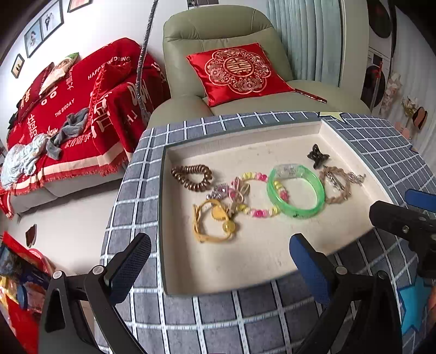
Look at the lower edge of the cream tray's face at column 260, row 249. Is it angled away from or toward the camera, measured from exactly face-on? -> Toward.
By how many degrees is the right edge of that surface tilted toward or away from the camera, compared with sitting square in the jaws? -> 7 degrees toward.
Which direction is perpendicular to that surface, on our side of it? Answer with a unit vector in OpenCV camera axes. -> x=-0.12, y=-0.67, z=-0.73
